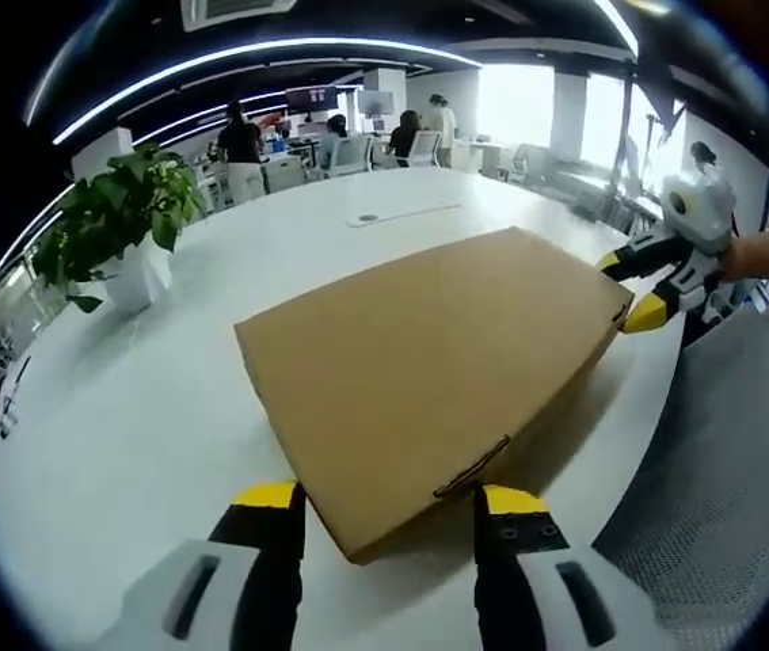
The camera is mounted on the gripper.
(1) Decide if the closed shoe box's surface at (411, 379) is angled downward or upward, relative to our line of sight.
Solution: Up
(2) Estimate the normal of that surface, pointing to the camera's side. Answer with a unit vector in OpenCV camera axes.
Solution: (-0.04, -0.75, -0.66)
